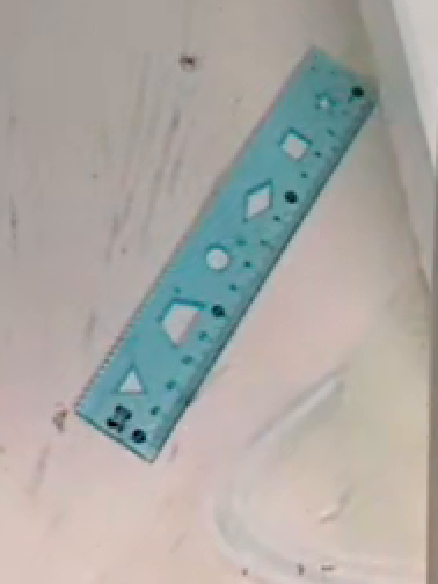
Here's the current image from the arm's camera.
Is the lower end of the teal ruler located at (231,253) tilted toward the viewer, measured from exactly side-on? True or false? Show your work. Ends: lower (112,442); upper (347,69)
Axis, upper to lower (right, down, forward): [-0.51, 0.77, -0.38]
Result: true
